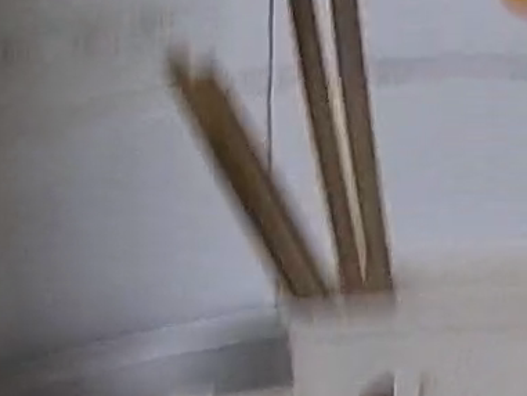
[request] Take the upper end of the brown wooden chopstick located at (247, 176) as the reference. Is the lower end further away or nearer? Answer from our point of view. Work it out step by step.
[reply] Ends: lower (314, 302); upper (182, 53)
Axis, upper to lower (right, down, forward): [0.43, 0.80, 0.42]
Result: Further away
